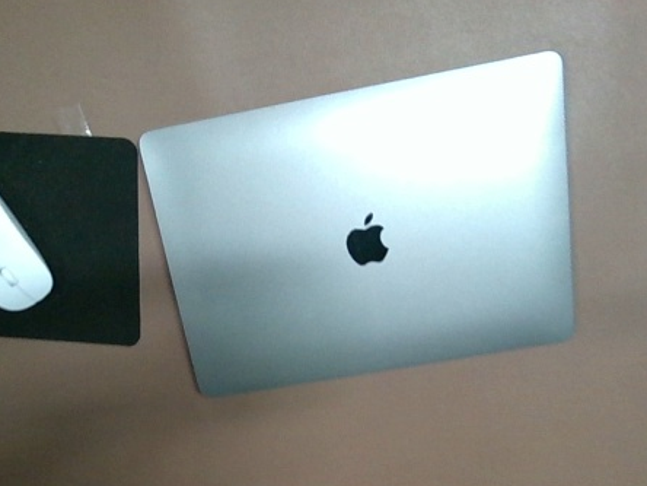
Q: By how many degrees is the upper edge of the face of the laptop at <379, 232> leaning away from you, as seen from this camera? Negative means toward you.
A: -6
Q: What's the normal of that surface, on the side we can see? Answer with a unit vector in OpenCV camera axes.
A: x=0.04, y=0.12, z=-0.99
